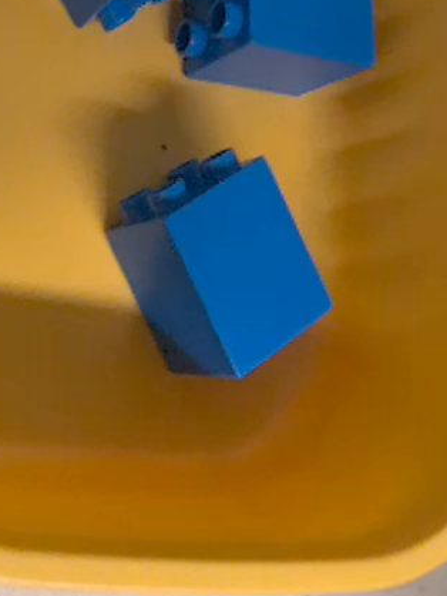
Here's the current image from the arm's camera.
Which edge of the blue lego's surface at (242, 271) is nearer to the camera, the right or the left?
left
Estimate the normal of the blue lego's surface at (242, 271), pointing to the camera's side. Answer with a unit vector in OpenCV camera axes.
x=0.51, y=-0.03, z=-0.86
